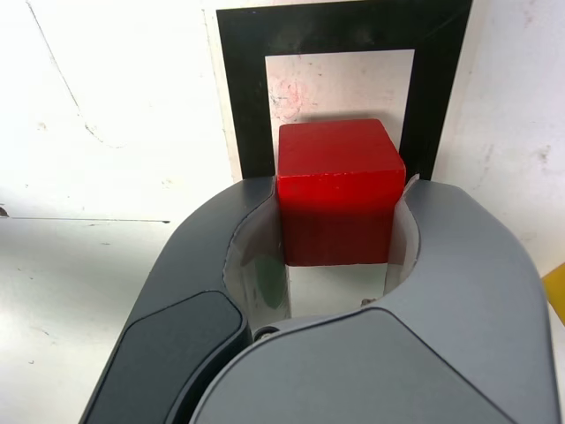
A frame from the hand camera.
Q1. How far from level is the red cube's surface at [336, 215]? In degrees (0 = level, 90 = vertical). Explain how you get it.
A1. Normal (right, down, forward): [-0.04, 0.54, -0.84]
Up: [-0.09, 0.62, -0.78]
Result: 7 deg.

